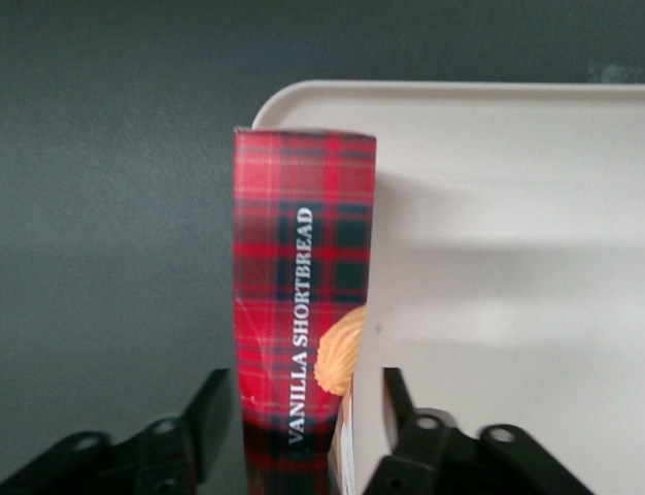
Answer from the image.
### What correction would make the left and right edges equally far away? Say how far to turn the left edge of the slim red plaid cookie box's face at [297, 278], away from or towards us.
turn it 4° towards us

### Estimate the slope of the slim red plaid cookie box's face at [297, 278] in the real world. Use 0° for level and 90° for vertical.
1°

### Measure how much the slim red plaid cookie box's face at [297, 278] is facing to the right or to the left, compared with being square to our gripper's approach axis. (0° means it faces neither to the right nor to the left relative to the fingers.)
1° right

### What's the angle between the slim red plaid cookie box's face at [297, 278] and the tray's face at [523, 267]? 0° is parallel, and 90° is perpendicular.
1°

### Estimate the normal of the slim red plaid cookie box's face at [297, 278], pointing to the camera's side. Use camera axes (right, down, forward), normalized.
x=0.00, y=0.06, z=-1.00

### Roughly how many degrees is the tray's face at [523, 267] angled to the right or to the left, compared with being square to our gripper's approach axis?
1° right

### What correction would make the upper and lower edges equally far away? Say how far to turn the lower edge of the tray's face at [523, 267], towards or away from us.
turn it 8° towards us

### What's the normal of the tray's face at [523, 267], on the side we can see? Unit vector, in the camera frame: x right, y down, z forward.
x=0.00, y=0.07, z=-1.00

